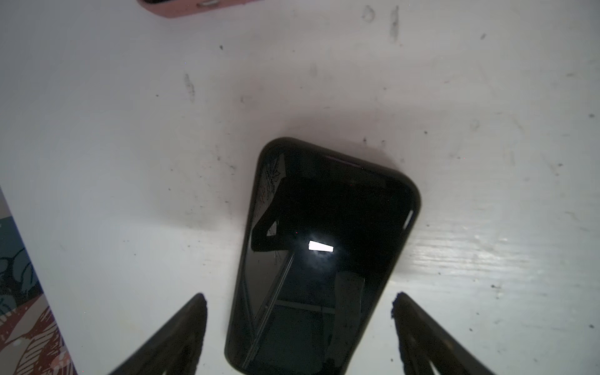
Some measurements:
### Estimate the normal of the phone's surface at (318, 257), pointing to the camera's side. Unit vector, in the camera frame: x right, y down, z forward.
(-0.18, 0.29, -0.94)

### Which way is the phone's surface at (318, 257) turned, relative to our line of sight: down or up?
down

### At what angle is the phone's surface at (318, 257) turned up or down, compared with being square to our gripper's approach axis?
11 degrees up

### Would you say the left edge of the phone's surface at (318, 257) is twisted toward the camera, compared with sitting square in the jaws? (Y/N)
N

